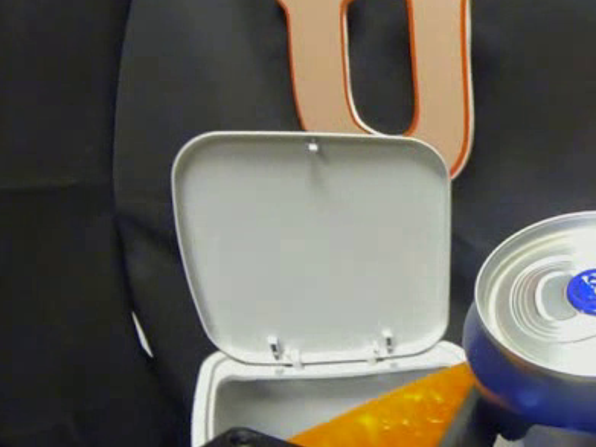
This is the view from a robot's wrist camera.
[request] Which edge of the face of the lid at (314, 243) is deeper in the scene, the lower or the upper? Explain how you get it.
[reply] Normal (right, down, forward): [0.08, 0.34, -0.94]
Result: The lower edge
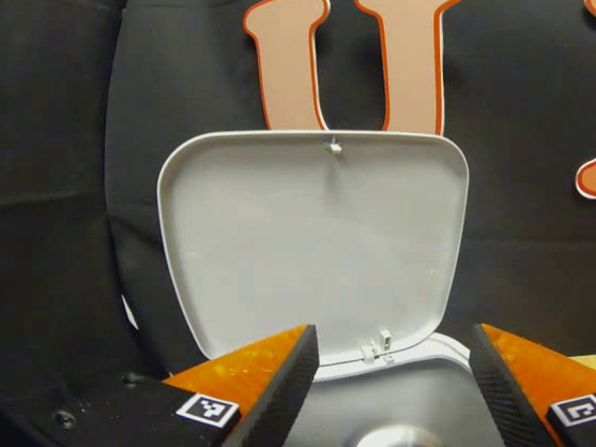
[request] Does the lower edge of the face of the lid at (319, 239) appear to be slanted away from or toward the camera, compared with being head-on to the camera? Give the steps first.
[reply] Normal (right, down, forward): [0.23, 0.39, -0.89]
Result: Away from the camera
